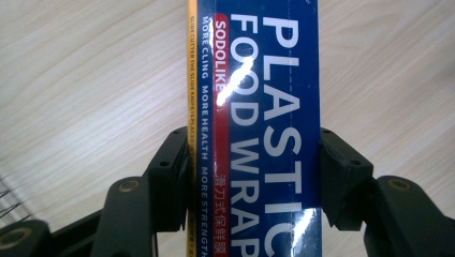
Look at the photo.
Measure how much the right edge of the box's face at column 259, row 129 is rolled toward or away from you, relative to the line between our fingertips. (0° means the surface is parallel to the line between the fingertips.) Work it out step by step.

Normal (right, down, forward): [0.13, -0.08, -0.99]
Line between the fingertips: [1.00, 0.00, 0.00]
Result: 7° away

